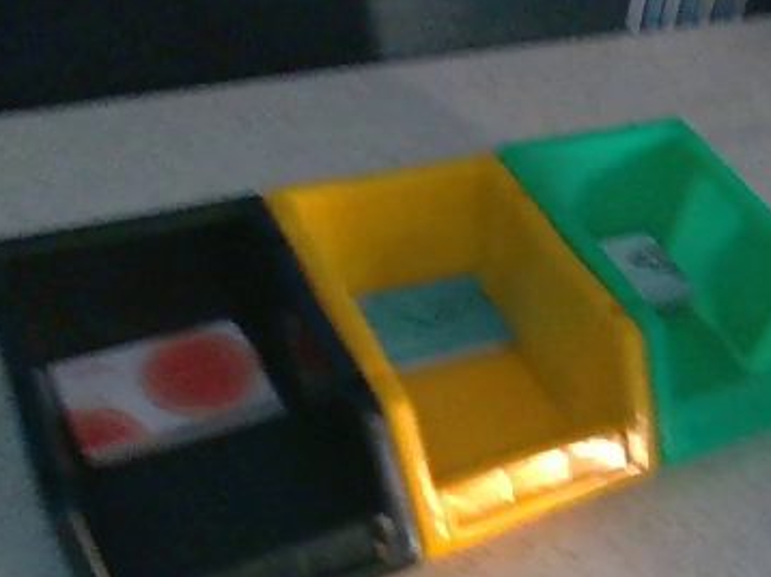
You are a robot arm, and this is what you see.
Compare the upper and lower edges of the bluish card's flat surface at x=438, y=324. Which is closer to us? the lower edge
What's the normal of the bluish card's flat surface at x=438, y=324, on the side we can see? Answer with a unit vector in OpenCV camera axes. (0.05, -0.74, -0.67)
